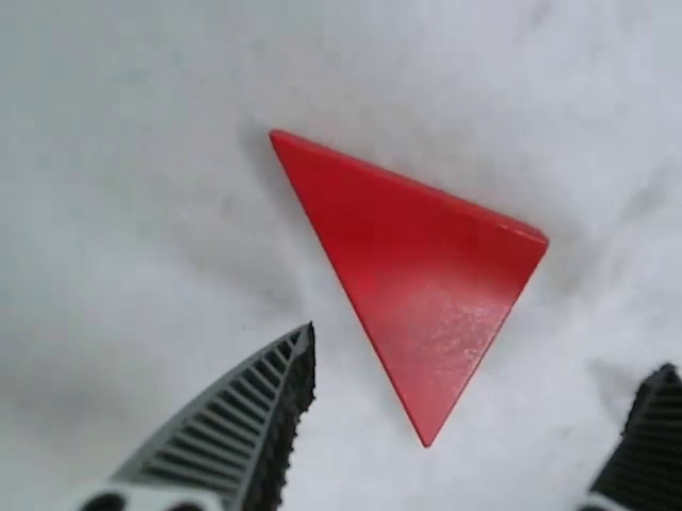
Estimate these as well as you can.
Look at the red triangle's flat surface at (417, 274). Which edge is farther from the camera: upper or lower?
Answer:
Lower
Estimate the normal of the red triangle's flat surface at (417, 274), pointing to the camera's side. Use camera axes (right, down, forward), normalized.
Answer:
x=-0.01, y=0.34, z=-0.94
